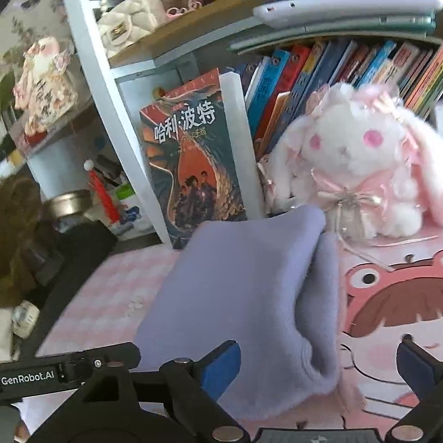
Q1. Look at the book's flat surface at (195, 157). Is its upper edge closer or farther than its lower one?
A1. closer

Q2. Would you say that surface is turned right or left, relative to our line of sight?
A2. left

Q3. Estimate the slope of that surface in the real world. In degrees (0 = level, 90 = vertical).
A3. 75 deg

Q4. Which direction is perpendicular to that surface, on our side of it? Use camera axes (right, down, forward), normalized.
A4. [-0.62, 0.31, -0.72]

